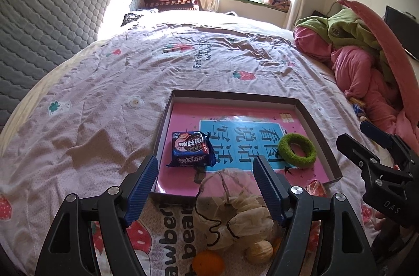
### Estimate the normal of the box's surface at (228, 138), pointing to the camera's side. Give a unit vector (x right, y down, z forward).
(0.08, -0.66, -0.75)

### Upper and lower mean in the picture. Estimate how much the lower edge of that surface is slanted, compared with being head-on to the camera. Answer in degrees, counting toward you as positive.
42

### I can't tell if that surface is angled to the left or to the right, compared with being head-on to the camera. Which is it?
right

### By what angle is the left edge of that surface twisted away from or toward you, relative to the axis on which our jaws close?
toward by 3°

